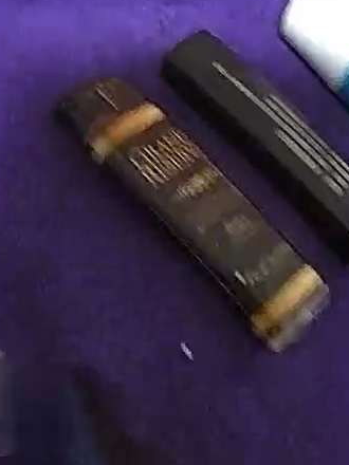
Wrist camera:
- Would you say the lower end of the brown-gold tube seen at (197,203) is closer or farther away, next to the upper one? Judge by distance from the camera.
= closer
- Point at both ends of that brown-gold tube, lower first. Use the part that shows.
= (307,329) and (79,82)
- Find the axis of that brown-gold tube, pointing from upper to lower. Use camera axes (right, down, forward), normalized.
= [0.67, 0.73, -0.16]
